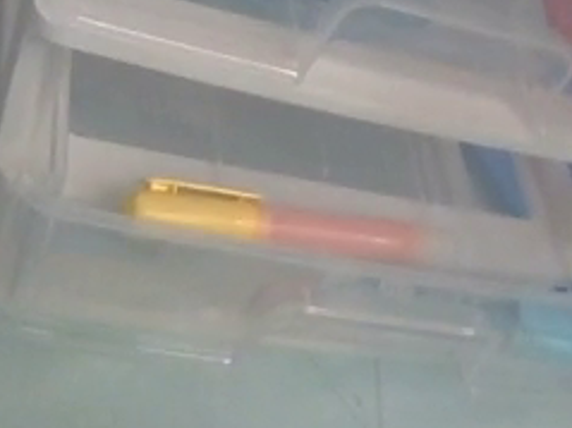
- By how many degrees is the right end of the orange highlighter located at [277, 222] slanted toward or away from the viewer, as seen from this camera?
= 24° away
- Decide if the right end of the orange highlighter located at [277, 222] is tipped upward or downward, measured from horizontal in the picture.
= down
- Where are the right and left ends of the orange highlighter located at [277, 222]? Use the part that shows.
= [422, 250] and [130, 195]
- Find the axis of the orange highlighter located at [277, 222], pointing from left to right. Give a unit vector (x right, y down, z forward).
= (0.90, 0.17, 0.40)
